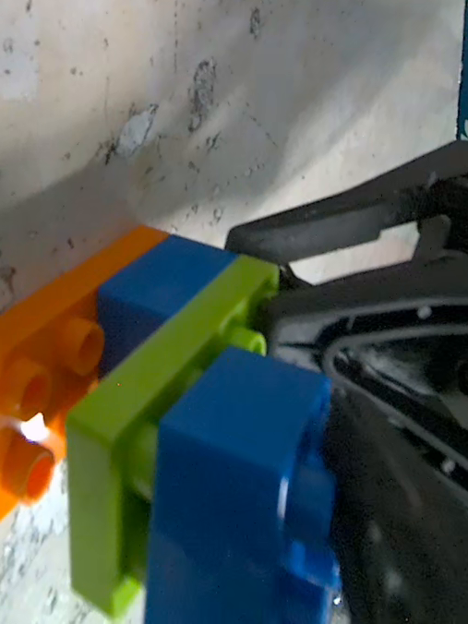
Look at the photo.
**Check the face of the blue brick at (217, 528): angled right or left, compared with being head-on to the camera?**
Left.

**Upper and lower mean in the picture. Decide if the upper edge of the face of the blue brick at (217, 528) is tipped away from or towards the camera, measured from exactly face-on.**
Towards.

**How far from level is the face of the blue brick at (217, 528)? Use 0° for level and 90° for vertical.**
79 degrees.

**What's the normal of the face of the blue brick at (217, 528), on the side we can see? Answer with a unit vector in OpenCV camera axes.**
x=-0.29, y=0.44, z=-0.85

